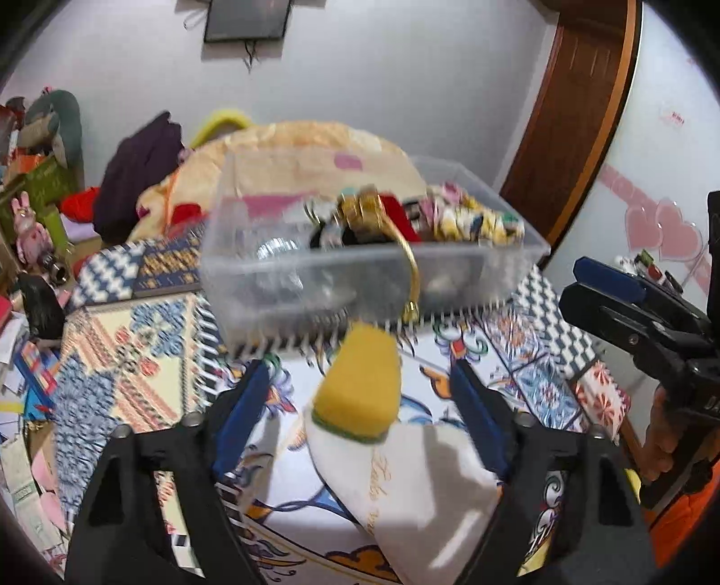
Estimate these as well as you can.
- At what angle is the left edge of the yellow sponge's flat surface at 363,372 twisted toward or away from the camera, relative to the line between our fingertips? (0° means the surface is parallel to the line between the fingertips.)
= 6° toward.
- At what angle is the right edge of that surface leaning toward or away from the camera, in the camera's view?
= 9° away.
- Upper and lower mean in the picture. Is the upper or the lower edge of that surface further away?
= Upper.
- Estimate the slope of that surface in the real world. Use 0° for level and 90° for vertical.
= 16°.
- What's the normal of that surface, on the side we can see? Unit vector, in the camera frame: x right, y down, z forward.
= x=0.11, y=-0.85, z=-0.52
